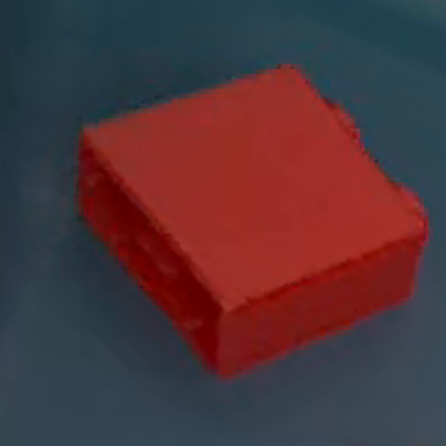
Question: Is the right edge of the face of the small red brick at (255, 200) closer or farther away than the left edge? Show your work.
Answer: Normal (right, down, forward): x=0.16, y=-0.67, z=-0.73
Result: Farther away

